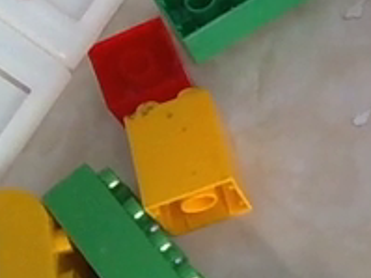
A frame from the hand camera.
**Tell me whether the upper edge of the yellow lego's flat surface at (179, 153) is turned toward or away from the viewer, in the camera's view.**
Away

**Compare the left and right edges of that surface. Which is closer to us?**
Right

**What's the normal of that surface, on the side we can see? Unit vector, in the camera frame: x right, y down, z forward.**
[-0.28, -0.42, -0.86]

